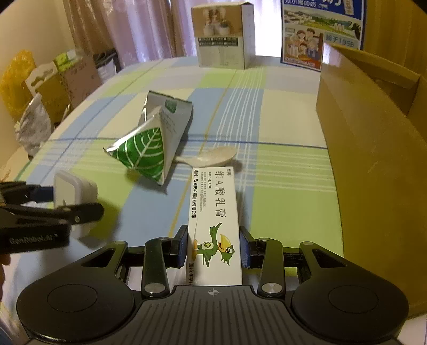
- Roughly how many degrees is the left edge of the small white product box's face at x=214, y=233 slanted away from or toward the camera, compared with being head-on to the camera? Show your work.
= Normal (right, down, forward): (-0.08, -0.69, -0.72)
Result: 5 degrees away
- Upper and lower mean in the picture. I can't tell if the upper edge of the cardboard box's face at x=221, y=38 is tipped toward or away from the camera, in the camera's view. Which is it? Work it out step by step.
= Normal (right, down, forward): (-0.39, 0.70, -0.60)
Result: toward
